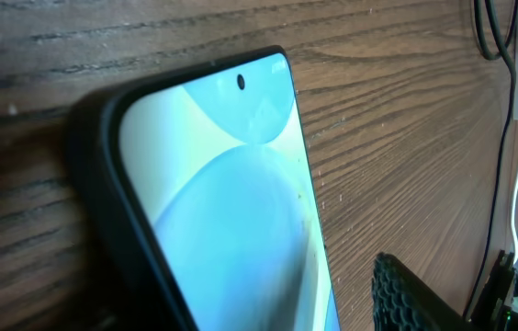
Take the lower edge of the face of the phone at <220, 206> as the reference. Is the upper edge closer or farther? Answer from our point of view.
Closer.
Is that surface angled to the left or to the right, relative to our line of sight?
To the right.
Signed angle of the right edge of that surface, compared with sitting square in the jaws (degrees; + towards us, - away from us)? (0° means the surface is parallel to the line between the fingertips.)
-51
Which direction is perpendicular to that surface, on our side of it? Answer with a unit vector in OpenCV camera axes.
x=0.69, y=0.07, z=-0.72
